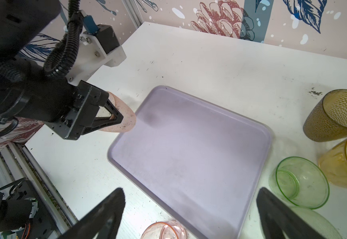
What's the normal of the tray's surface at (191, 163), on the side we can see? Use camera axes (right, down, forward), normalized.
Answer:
(-0.31, -0.44, -0.84)
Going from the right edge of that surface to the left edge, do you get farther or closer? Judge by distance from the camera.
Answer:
Farther
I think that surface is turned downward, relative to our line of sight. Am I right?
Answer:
Nope
